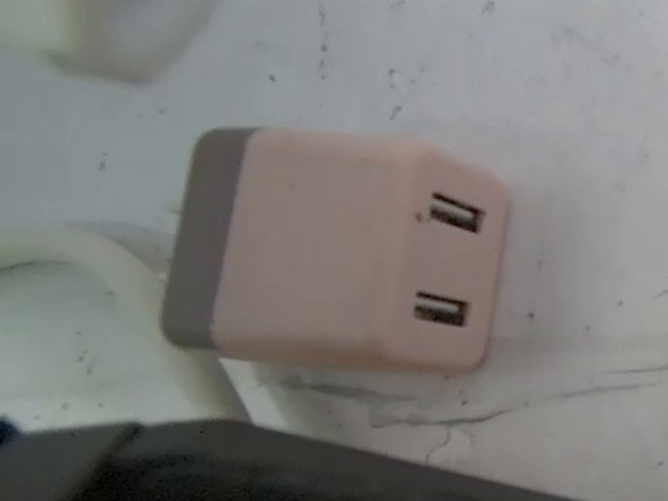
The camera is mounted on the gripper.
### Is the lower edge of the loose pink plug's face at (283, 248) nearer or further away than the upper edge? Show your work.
Normal (right, down, forward): [-0.69, -0.18, -0.70]
Result: Nearer

